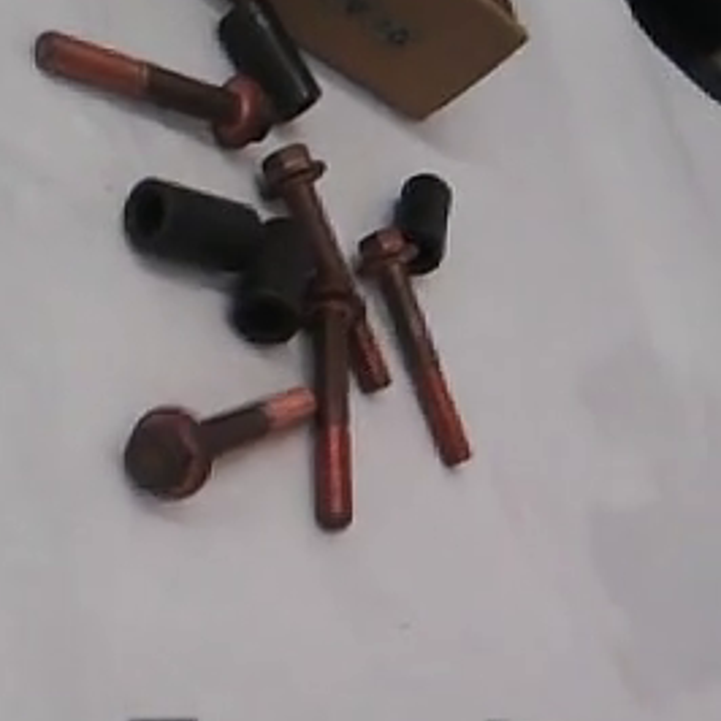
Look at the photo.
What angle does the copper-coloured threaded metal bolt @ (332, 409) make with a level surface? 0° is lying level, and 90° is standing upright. 4°.
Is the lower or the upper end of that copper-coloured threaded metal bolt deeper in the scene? Upper.
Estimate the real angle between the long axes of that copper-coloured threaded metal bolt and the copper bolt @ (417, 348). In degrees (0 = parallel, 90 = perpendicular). 27°.
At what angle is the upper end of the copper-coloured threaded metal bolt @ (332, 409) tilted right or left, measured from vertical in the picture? Left by 1°.
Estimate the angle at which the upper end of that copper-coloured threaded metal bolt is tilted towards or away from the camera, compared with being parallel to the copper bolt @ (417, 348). Away by 22°.
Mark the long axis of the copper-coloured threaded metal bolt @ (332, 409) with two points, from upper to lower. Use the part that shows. (329, 288) and (335, 530)
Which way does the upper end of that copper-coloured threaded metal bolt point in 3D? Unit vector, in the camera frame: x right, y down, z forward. (-0.03, -0.83, 0.56)
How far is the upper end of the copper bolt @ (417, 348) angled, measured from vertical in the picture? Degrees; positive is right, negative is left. -20
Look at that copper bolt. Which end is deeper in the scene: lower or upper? Upper.
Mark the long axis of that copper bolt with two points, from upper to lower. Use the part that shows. (376, 231) and (459, 463)
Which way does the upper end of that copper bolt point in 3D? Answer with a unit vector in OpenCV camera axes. (-0.33, -0.92, 0.20)
